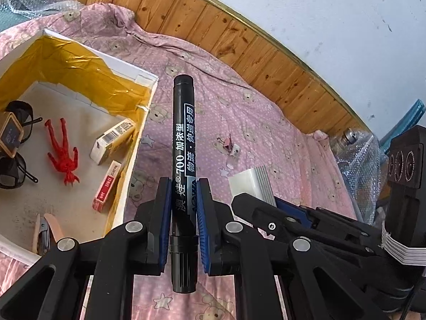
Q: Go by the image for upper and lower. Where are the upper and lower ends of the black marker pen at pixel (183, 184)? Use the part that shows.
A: (184, 74) and (183, 293)
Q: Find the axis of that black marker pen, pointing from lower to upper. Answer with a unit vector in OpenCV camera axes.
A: [-0.04, -0.96, 0.28]
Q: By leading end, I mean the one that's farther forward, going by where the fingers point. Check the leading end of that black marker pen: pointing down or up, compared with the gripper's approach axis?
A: Up
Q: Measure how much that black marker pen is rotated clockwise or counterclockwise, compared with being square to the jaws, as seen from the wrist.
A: 0 degrees
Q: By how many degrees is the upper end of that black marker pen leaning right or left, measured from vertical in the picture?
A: 0 degrees
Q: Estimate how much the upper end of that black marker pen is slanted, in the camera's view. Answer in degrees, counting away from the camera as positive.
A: 13
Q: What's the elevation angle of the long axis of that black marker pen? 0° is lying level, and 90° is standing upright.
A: 18 degrees
